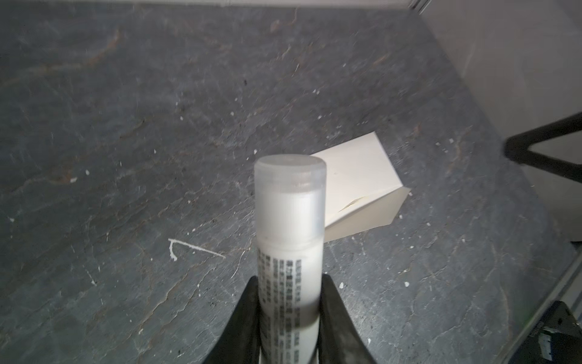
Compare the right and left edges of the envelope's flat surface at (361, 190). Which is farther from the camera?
The right edge
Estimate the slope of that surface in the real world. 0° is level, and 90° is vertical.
1°
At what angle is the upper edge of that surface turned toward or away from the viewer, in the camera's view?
Away from the viewer by 19°
